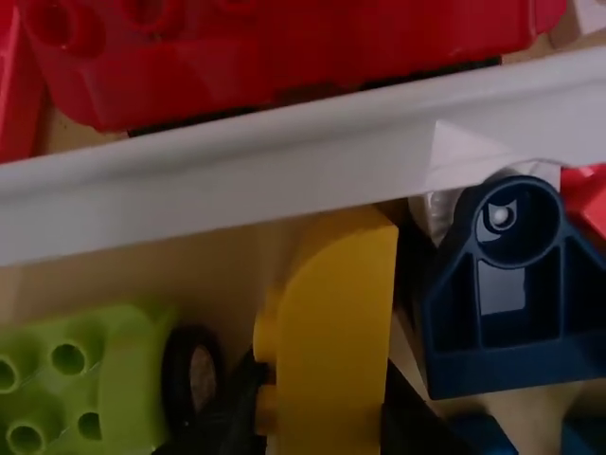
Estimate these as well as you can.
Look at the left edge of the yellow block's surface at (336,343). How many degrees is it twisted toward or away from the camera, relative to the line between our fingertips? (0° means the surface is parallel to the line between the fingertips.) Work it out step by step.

Normal (right, down, forward): [-0.09, 0.22, -0.97]
Line between the fingertips: [1.00, -0.01, -0.03]
Result: 4 degrees away.

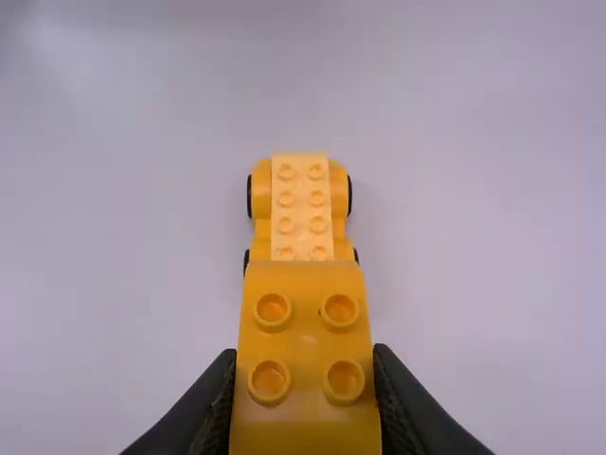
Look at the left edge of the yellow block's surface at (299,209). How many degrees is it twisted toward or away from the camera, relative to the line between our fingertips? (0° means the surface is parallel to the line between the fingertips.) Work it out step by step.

Normal (right, down, forward): [0.03, -0.41, -0.91]
Line between the fingertips: [1.00, -0.01, -0.01]
Result: 3 degrees toward.

